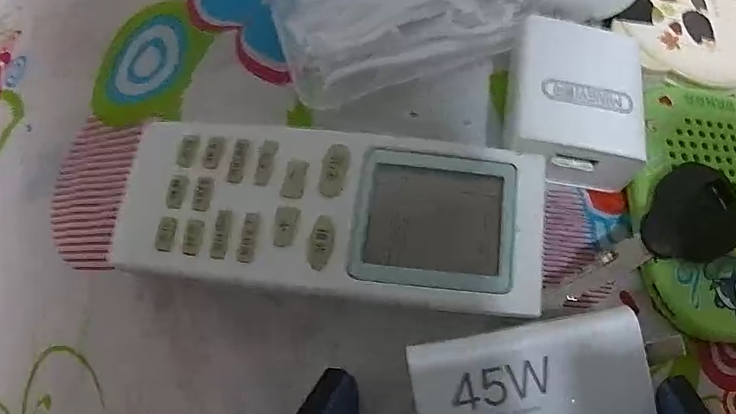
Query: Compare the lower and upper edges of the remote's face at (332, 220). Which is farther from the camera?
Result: Upper.
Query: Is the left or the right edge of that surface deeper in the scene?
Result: Left.
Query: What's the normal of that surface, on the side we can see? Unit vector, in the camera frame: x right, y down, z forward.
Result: [-0.07, -0.34, -0.94]
